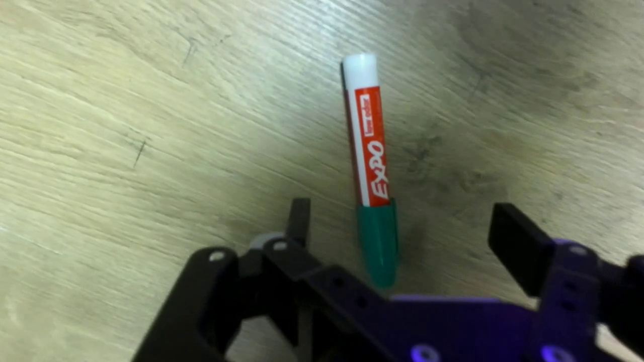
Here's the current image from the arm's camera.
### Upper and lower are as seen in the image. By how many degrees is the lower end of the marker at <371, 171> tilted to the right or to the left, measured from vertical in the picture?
to the right by 7 deg

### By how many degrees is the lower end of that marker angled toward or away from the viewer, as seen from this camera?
away from the viewer by 10 deg

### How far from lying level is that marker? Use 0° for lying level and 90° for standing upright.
2 deg

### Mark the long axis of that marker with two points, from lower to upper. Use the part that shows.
<386, 287> and <356, 54>

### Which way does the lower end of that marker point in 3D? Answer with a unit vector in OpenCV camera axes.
(0.15, 0.97, 0.17)

